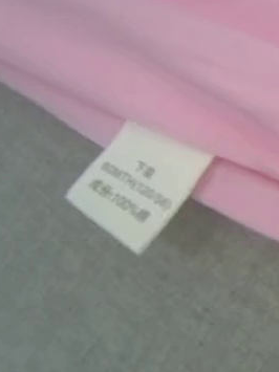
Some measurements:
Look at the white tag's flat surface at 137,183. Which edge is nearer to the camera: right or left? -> The right edge
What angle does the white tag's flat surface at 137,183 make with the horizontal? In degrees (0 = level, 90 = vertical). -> 6°
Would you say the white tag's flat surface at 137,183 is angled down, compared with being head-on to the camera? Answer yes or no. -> No
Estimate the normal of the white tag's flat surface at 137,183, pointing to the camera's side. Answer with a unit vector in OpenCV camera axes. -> [-0.50, -0.38, -0.78]
